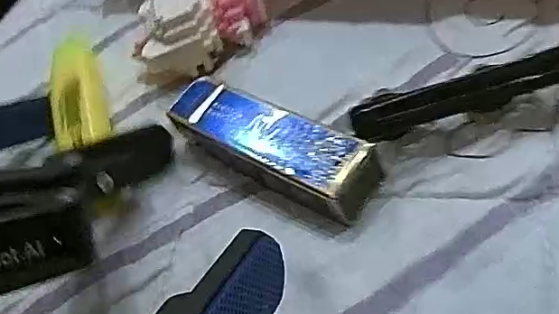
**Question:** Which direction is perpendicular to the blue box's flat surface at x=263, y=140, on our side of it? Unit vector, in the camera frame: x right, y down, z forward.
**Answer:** [-0.41, -0.57, -0.71]

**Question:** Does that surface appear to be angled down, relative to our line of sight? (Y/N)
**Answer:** N

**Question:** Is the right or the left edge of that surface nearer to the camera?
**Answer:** The right edge

